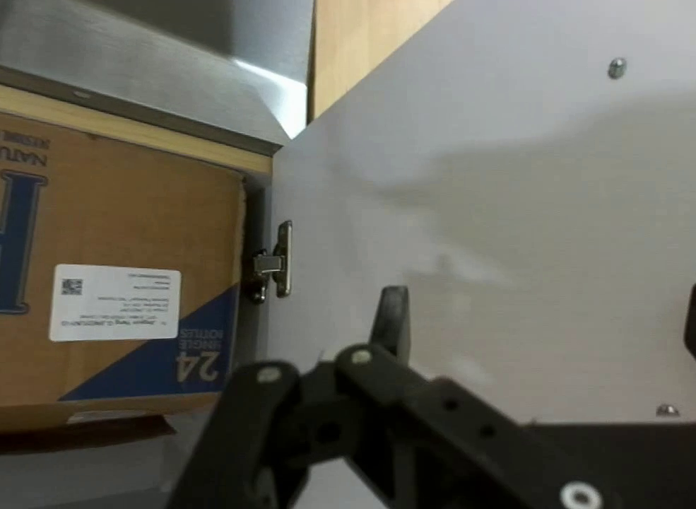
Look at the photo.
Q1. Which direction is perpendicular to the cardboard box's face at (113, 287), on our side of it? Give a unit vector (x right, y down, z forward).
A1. (0.55, -0.18, -0.82)

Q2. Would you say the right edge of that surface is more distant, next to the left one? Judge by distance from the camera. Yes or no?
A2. Yes.

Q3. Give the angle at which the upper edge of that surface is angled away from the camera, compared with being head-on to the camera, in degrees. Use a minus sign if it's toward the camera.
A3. 8

